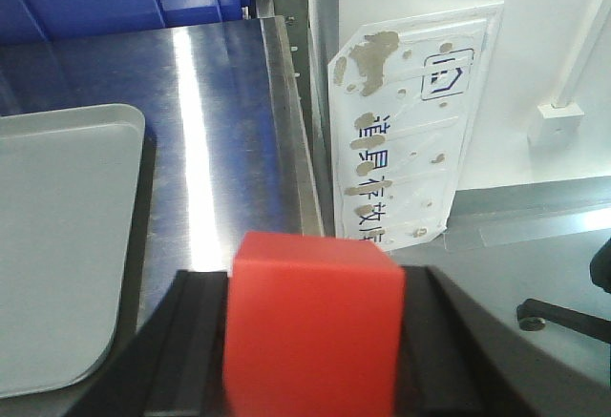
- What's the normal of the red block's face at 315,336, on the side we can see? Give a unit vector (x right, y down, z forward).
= [0.08, 0.17, -0.98]
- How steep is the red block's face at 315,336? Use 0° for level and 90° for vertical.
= 50°.
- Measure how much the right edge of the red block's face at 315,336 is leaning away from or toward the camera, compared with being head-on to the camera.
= Away by 6°.
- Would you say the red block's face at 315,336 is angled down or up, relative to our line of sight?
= Down.
